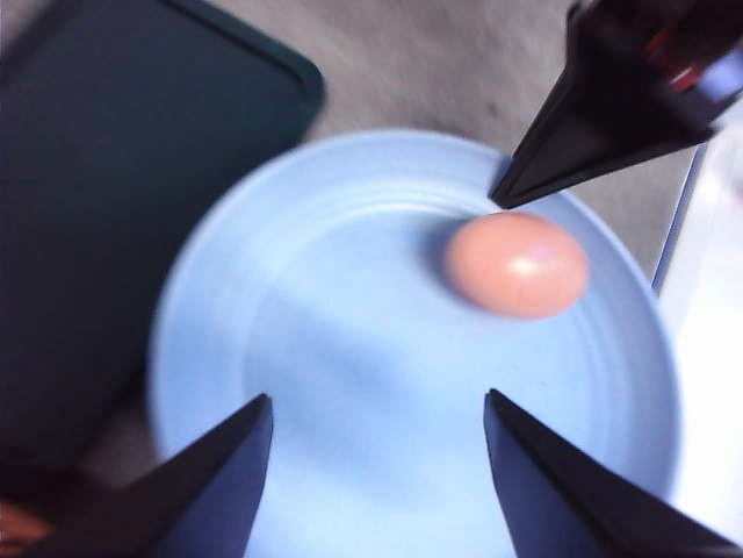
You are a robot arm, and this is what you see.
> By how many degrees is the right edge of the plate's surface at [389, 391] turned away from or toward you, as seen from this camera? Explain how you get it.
Normal (right, down, forward): x=0.13, y=-0.33, z=-0.93
Result: 9 degrees away
